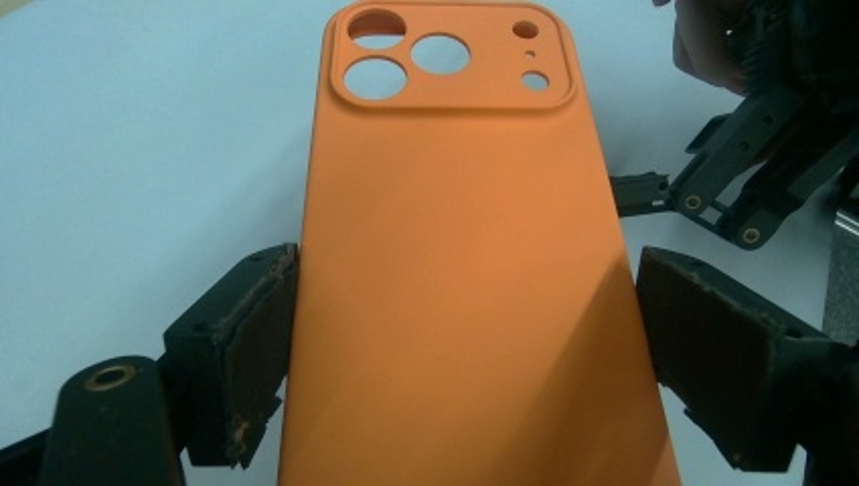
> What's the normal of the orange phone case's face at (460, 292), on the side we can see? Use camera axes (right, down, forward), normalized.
[0.07, -0.37, -0.93]
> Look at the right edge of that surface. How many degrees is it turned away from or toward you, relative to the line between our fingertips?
away from me by 4 degrees
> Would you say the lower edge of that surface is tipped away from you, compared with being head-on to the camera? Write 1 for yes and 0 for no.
0
